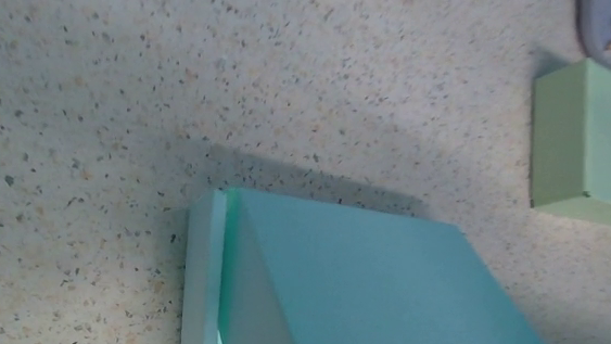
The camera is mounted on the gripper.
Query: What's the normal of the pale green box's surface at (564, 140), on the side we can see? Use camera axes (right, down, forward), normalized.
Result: x=-0.88, y=-0.17, z=-0.45
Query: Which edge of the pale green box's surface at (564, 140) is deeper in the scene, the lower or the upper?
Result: the upper edge
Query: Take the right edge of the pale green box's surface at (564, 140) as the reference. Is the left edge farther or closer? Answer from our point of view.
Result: farther
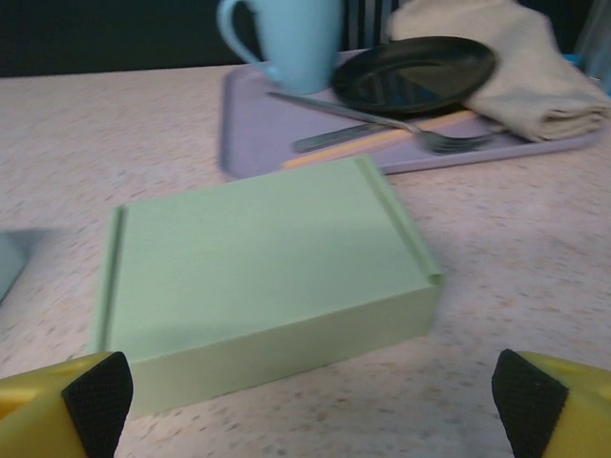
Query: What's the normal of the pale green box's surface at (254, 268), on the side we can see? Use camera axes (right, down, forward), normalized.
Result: x=-0.07, y=-0.69, z=-0.72
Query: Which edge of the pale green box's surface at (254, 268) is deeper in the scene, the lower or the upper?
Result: the upper edge
